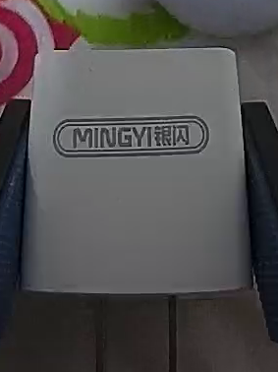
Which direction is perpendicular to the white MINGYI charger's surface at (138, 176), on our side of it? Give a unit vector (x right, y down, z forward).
(-0.05, -0.23, -0.97)
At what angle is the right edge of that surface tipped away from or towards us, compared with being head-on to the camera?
towards by 3 degrees
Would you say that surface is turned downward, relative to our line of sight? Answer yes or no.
no
